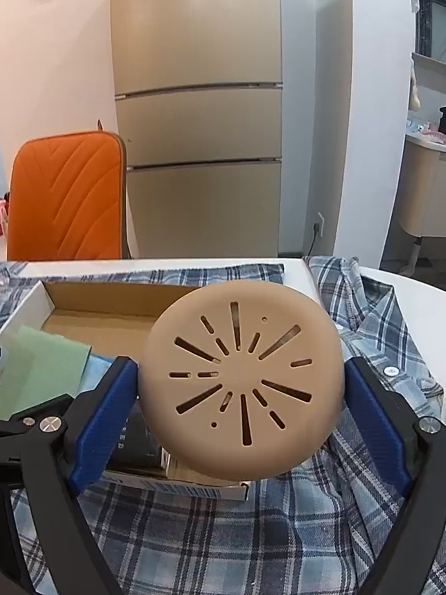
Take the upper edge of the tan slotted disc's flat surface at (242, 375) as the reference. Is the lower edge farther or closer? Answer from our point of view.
closer
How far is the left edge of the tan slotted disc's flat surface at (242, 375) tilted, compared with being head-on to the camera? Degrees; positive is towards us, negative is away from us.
-3
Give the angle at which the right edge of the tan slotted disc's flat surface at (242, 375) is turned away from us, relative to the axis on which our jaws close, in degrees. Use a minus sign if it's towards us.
-3
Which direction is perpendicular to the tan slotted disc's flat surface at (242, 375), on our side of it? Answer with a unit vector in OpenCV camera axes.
x=-0.10, y=-0.46, z=-0.88
